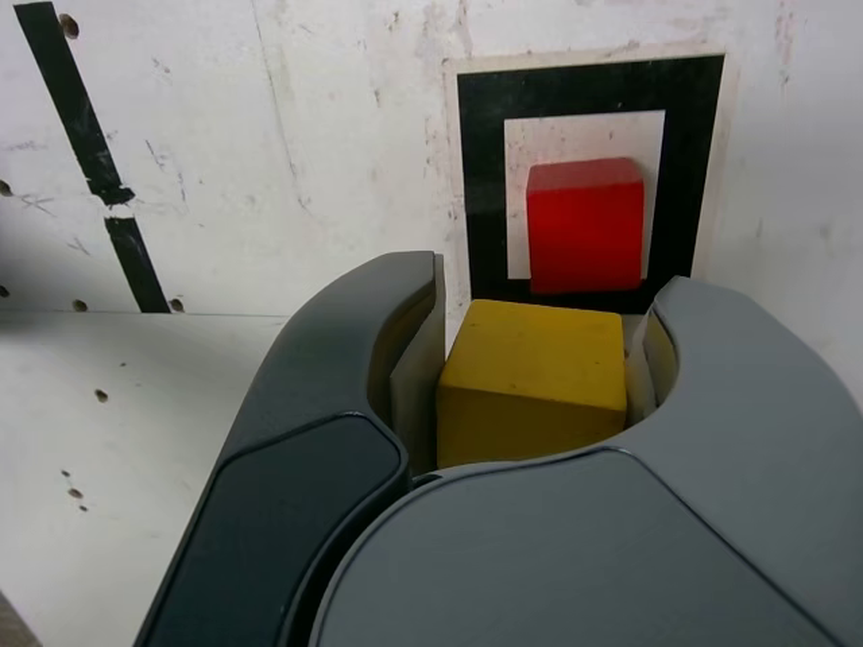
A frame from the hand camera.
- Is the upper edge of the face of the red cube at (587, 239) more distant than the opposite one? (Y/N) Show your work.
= Normal (right, down, forward): (-0.18, 0.54, -0.82)
Result: N
